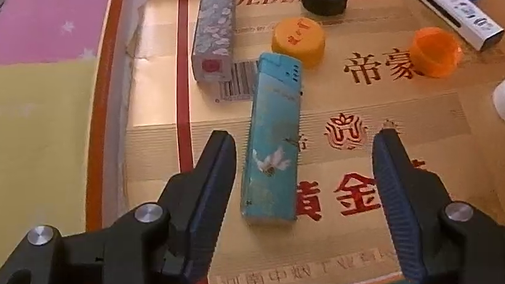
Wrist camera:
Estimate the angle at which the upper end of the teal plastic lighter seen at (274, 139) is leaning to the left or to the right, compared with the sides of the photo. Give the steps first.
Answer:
Ends: upper (281, 53); lower (267, 223)
Result: 5° right
